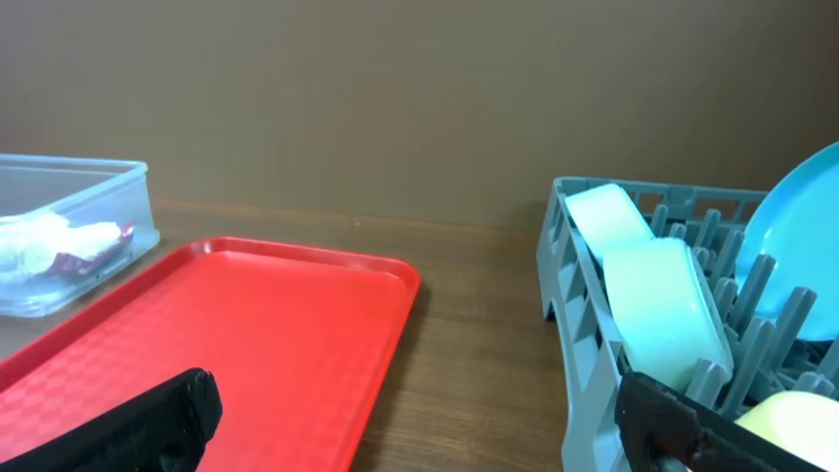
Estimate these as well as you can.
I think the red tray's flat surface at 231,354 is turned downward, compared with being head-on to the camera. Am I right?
no
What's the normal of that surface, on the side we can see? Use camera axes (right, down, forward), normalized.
(0.02, -0.90, -0.44)
